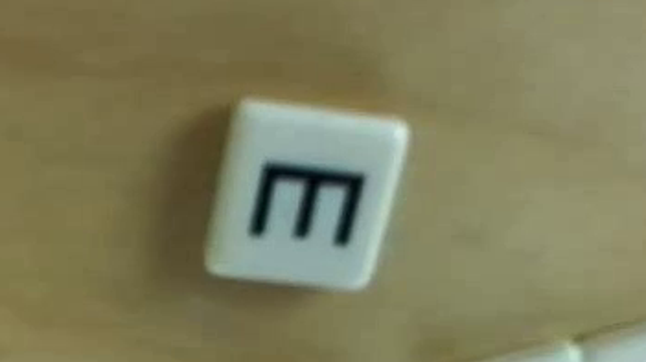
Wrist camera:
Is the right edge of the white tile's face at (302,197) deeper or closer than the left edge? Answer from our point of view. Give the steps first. Normal (right, down, forward): (0.22, 0.32, -0.92)
Result: Deeper.
